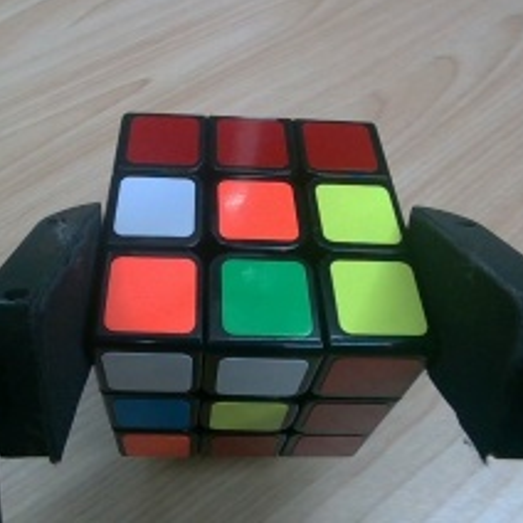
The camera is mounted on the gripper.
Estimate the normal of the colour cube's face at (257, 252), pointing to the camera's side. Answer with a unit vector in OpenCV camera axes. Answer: (0.14, -0.49, -0.86)
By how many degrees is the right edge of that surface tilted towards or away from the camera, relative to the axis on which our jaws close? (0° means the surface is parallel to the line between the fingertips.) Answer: Away by 3 deg
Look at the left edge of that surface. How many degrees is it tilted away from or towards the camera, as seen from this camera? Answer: Towards by 9 deg
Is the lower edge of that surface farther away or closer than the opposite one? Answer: Closer
